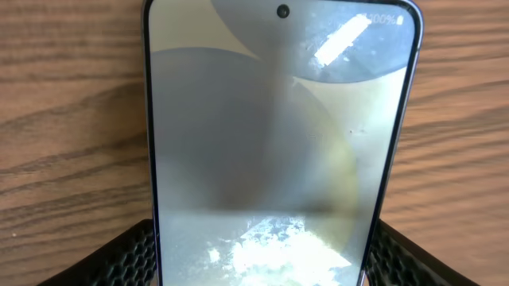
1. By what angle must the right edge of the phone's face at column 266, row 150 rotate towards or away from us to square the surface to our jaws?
0°
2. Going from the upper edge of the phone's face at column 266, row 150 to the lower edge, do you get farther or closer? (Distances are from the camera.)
Farther
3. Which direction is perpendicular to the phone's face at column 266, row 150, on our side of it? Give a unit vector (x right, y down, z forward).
(-0.01, 0.29, -0.96)
